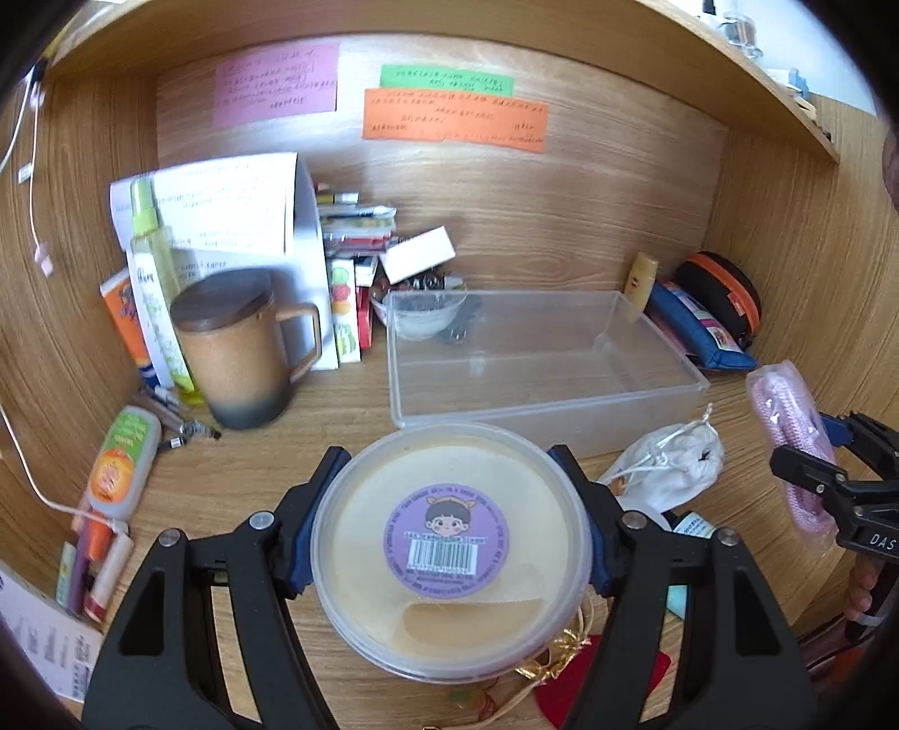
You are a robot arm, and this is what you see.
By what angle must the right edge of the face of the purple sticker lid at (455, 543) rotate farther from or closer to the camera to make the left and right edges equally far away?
0 deg
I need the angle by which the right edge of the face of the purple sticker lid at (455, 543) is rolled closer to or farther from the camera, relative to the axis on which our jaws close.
Closer by 2 deg
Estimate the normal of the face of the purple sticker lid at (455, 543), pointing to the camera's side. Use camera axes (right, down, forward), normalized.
(-0.02, -0.61, -0.80)
